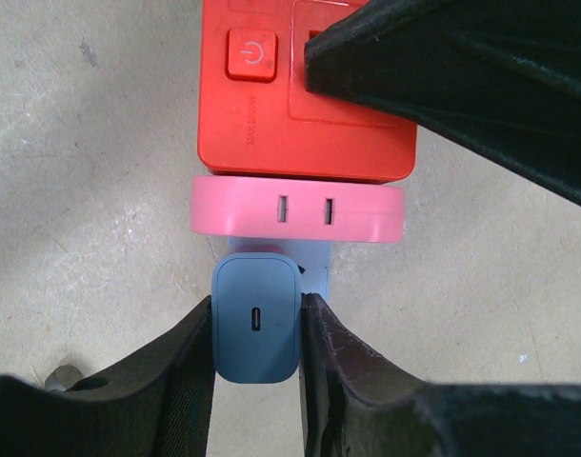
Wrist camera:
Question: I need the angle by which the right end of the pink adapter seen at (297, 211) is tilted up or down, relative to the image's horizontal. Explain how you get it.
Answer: Ends: right (404, 214); left (190, 208)
Result: 2 deg down

